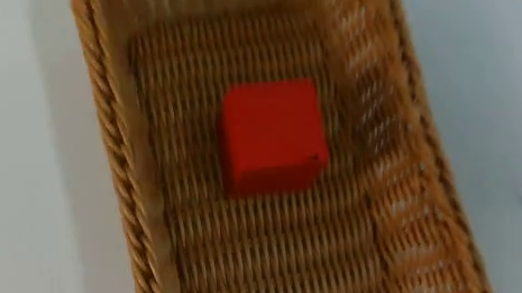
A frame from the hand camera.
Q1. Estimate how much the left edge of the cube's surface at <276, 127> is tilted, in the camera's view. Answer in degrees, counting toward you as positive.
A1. 13

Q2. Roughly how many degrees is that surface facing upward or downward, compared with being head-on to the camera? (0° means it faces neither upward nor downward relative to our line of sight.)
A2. up by 22°

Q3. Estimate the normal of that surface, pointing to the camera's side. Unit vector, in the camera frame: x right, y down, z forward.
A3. [0.19, -0.34, -0.92]

